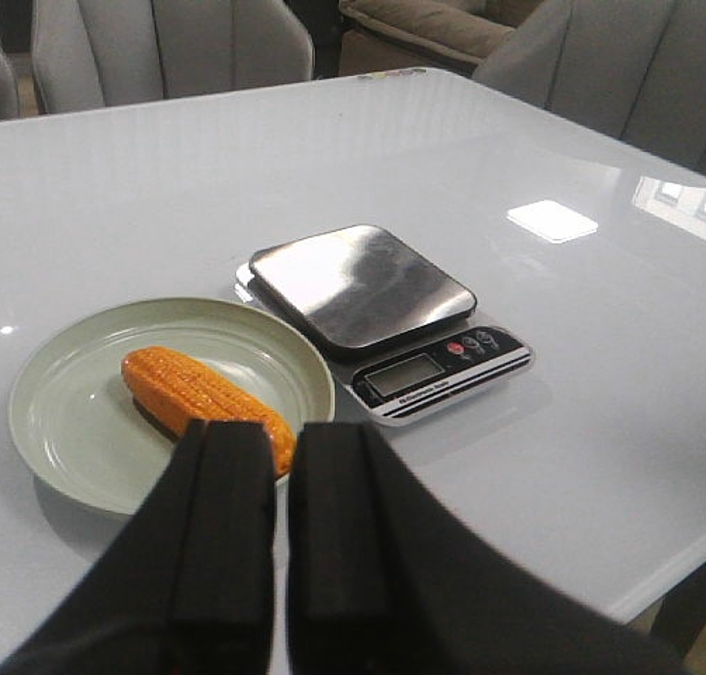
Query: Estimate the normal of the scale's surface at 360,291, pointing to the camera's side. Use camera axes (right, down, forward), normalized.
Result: (0.14, -0.78, -0.60)
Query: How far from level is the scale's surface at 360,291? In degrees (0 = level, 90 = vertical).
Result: 1 degree.
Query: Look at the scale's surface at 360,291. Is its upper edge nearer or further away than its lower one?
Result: Further away.
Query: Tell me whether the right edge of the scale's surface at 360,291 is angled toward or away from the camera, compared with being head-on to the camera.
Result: Away.
